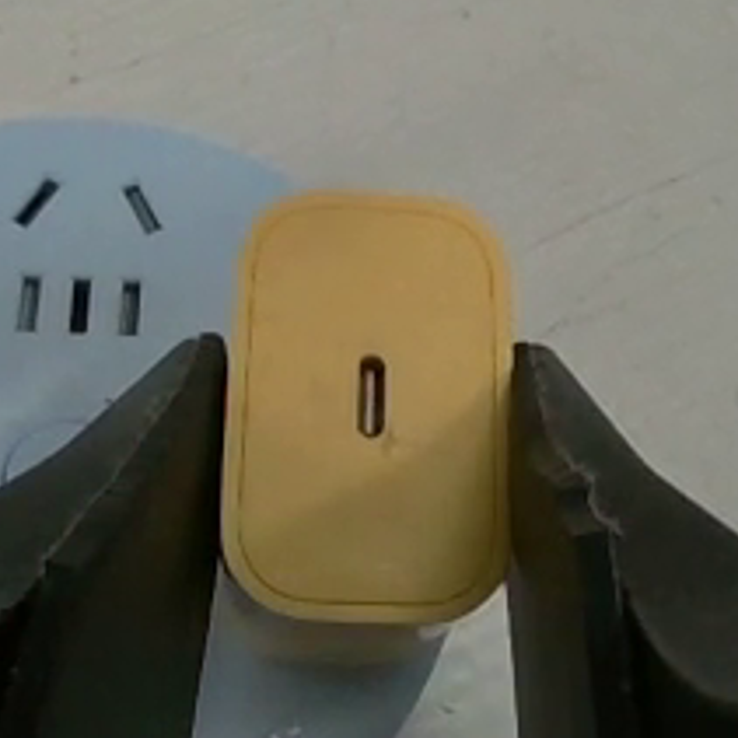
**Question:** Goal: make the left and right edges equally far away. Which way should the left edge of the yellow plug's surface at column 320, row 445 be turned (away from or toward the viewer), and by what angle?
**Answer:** Turn it 4° away from the viewer.

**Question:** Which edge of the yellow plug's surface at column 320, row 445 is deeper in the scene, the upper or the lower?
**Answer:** Upper.

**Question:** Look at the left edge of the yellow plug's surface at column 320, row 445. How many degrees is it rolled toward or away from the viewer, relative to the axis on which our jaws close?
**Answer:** 8° toward.

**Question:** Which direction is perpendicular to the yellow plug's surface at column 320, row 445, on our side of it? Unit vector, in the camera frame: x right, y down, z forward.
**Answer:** [0.10, -0.24, -0.96]

